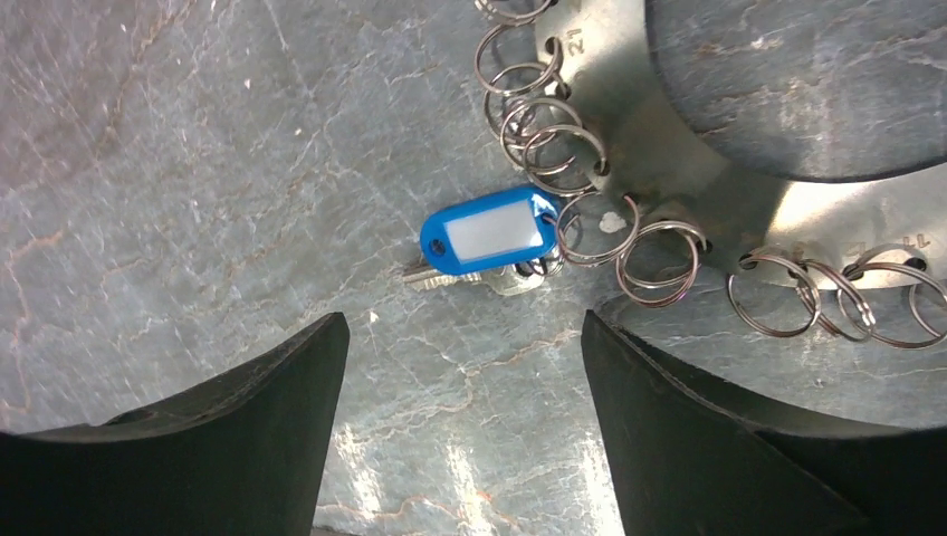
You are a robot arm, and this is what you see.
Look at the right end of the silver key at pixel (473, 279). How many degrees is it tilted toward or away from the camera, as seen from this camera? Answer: Toward by 24°.
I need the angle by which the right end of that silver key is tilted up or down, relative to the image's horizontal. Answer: Down by 2°.
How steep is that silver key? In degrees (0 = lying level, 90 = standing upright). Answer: 1°.
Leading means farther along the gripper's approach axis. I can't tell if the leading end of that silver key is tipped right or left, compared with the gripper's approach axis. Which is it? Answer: Left.
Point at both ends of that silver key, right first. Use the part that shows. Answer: (544, 282) and (402, 277)
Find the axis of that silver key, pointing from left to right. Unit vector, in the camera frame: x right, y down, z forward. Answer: x=0.92, y=0.02, z=-0.40
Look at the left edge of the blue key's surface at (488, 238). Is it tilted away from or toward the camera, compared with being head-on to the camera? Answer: Away.
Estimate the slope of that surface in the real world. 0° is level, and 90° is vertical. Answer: 2°.
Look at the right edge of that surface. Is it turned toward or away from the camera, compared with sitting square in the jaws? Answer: Toward.
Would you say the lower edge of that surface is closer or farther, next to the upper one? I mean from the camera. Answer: Farther.
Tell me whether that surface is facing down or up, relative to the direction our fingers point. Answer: Up.
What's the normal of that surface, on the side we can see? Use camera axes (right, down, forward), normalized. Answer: x=-0.36, y=0.39, z=-0.85
